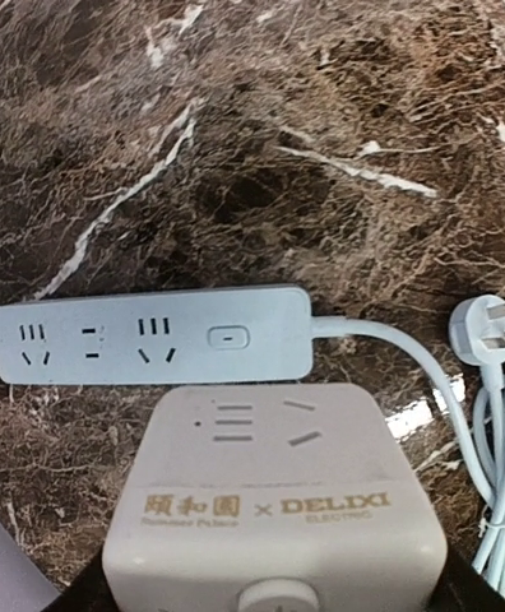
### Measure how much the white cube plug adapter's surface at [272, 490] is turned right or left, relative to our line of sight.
right by 1 degree

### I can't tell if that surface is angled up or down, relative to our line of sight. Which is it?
up

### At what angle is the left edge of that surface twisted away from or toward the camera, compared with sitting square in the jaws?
toward the camera by 2 degrees

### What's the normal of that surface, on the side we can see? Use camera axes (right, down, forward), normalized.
(0.00, -0.96, -0.26)

